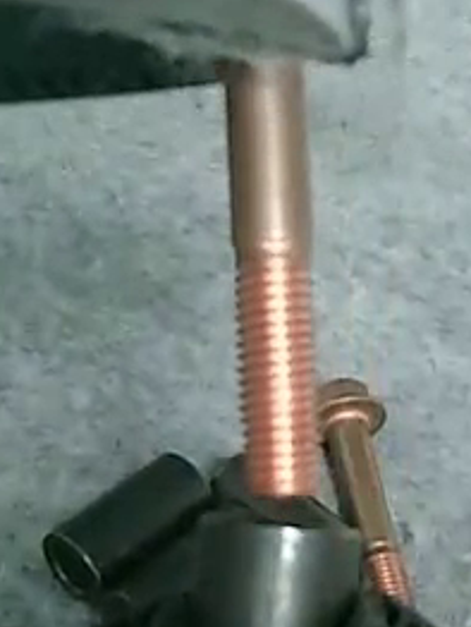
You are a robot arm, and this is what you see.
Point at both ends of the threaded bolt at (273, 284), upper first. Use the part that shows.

(266, 61) and (281, 496)

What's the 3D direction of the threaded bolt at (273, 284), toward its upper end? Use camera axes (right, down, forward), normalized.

[-0.03, -0.99, 0.12]

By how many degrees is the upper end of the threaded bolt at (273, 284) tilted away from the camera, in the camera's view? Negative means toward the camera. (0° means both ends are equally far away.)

9

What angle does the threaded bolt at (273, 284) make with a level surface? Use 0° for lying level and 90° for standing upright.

40 deg.

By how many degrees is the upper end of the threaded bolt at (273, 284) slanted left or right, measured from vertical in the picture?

Left by 2 deg.

